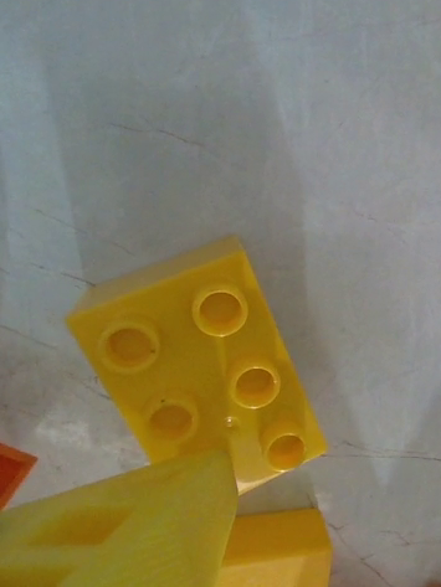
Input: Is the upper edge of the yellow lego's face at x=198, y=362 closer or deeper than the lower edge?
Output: Closer
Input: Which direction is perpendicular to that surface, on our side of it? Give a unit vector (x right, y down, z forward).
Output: (0.05, 0.23, -0.97)
